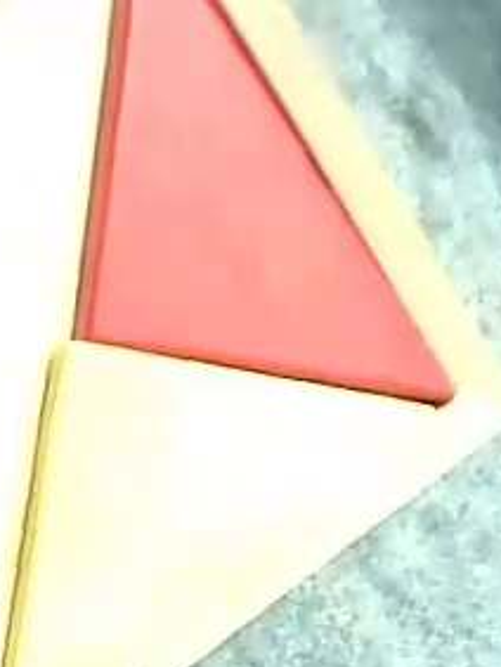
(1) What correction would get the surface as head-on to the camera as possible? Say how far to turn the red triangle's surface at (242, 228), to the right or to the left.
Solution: turn it 21° left
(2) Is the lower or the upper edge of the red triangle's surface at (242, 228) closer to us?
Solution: lower
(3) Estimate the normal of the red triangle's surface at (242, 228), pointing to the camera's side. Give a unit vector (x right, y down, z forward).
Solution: [0.37, -0.09, -0.93]
